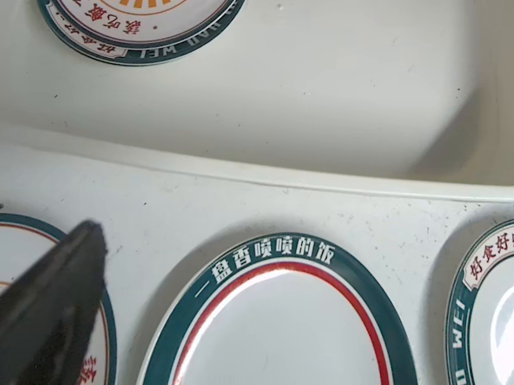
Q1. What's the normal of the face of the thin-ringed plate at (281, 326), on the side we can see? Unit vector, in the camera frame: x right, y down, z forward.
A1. x=0.10, y=-0.06, z=-0.99

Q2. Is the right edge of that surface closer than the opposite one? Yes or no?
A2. no

